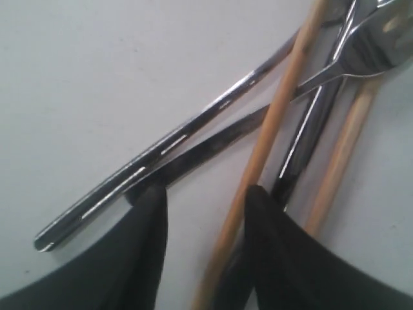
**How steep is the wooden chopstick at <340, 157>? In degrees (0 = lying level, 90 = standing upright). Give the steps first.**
Ends: lower <310, 235>; upper <373, 75>
Axis, upper to lower (right, down, forward): [-0.36, 0.93, 0.05]
Up: [0.00, 0.04, -1.00]
Result: 1 degree

